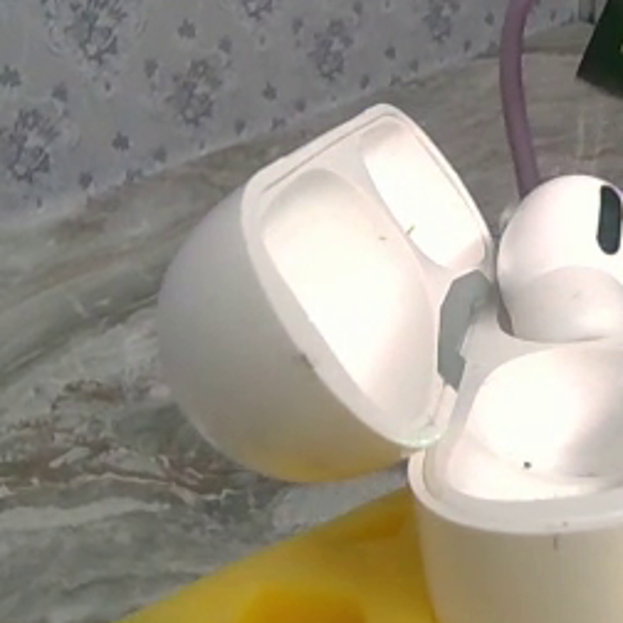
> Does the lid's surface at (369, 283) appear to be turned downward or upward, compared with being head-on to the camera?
upward
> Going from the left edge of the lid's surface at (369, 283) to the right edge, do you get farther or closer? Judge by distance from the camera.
farther
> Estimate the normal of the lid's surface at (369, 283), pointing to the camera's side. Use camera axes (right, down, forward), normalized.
x=0.78, y=-0.47, z=-0.42
